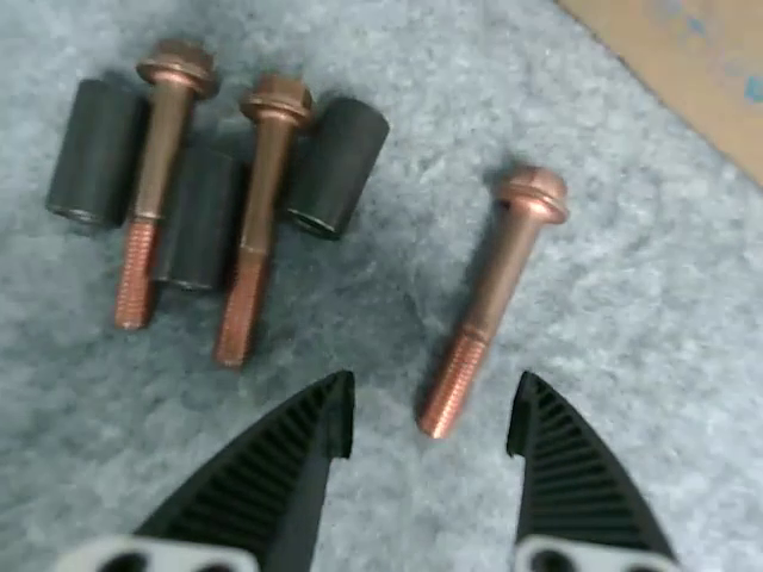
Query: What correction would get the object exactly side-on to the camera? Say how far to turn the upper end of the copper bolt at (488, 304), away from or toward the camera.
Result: turn it 6 deg toward the camera
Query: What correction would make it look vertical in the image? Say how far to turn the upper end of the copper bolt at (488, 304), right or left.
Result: turn it 24 deg left
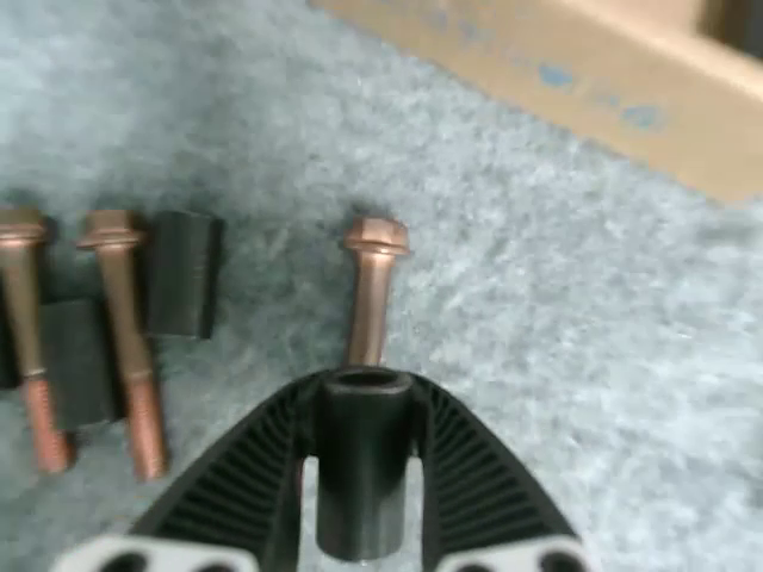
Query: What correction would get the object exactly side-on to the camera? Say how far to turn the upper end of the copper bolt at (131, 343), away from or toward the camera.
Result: turn it 6 deg away from the camera
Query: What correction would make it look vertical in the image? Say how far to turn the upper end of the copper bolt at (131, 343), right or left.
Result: turn it 11 deg right
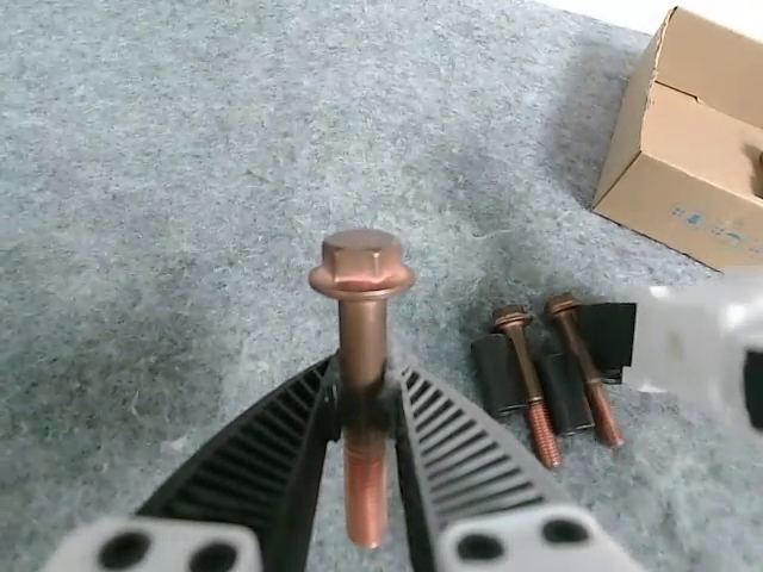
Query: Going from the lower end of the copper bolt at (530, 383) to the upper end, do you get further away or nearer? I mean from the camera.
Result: further away
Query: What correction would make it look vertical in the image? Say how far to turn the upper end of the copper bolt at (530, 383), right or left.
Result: turn it 15 deg right
